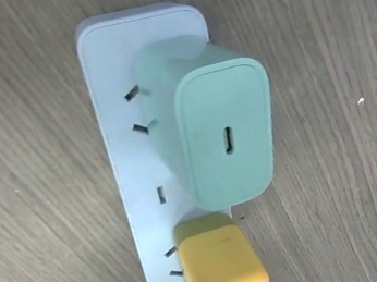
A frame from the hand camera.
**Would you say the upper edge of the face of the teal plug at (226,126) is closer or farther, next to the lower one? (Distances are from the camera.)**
closer

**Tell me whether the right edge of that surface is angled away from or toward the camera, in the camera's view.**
away

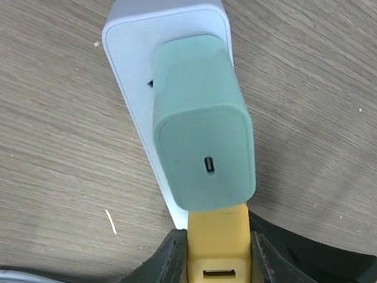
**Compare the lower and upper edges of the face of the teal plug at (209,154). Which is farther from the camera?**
lower

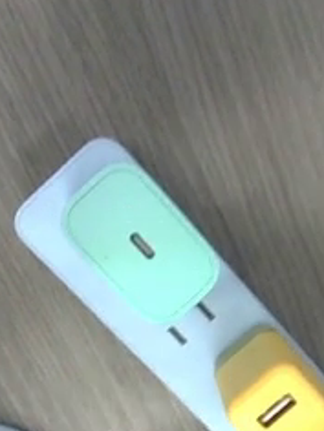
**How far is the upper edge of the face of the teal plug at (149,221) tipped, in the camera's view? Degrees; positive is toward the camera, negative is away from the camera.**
5

